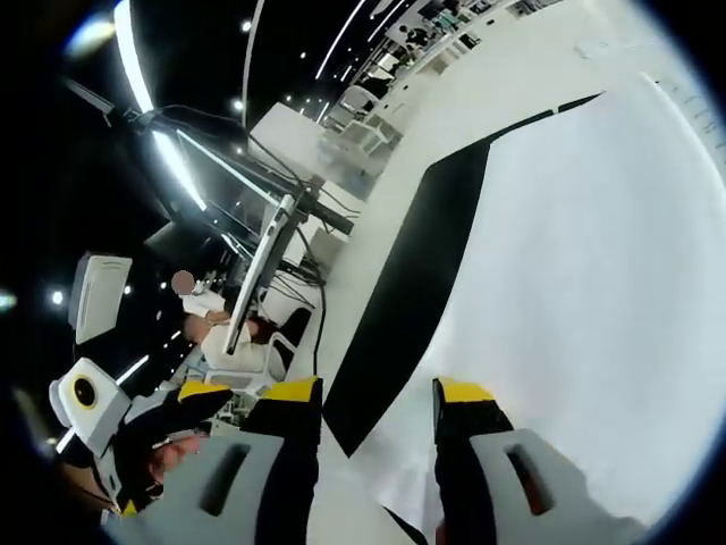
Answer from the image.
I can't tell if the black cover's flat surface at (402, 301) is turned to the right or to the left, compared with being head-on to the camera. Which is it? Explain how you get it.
Normal (right, down, forward): x=-0.81, y=-0.46, z=-0.36
Result: left
